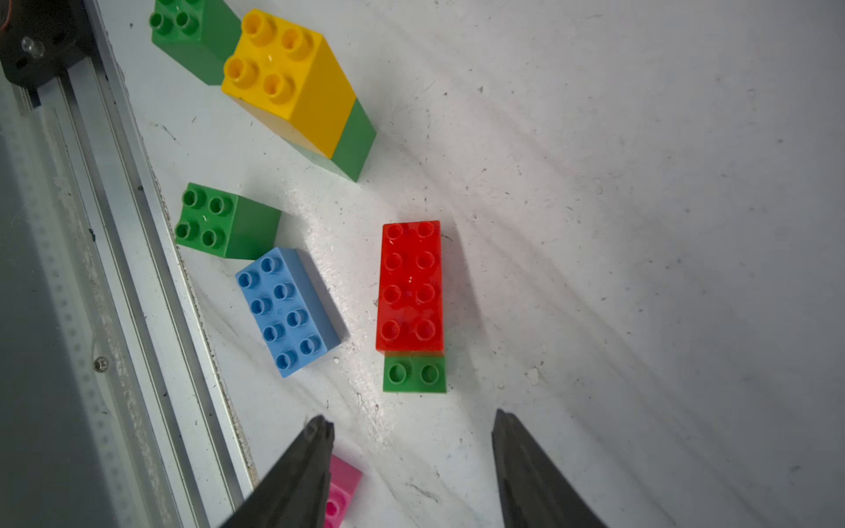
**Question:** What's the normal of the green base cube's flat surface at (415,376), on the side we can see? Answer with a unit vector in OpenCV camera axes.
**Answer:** x=-0.09, y=-0.02, z=-1.00

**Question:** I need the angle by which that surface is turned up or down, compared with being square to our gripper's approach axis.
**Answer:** 28° up

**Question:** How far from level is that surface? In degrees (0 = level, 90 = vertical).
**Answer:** 1°

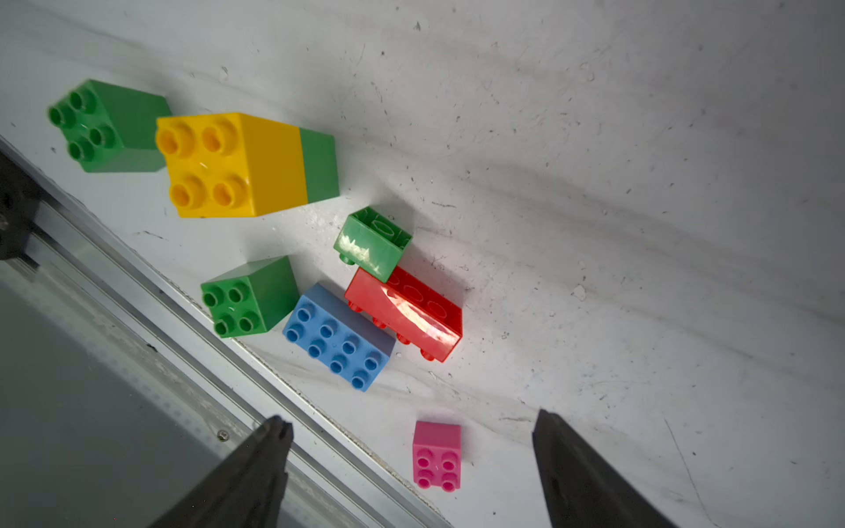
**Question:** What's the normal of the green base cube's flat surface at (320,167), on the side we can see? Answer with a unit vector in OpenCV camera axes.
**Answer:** x=0.99, y=0.02, z=-0.11

